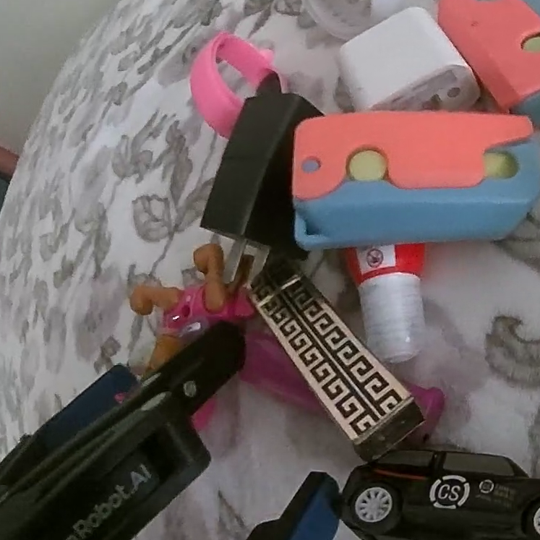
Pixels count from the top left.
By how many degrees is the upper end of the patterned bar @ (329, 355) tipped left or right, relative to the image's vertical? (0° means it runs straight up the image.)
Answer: left by 39 degrees
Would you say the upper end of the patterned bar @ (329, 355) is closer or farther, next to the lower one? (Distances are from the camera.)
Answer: farther
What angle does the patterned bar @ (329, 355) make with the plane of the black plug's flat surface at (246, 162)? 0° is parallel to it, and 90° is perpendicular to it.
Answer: 13 degrees
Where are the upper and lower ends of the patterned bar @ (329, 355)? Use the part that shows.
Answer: (260, 266) and (402, 442)
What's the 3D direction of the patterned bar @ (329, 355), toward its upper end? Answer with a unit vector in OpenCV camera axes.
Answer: [-0.38, -0.48, 0.79]
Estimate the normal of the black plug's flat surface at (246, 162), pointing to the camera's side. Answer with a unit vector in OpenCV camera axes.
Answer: [-0.68, -0.17, -0.72]
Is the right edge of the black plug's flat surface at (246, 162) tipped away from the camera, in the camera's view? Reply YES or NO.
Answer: NO
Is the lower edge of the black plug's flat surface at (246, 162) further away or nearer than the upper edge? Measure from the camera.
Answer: nearer
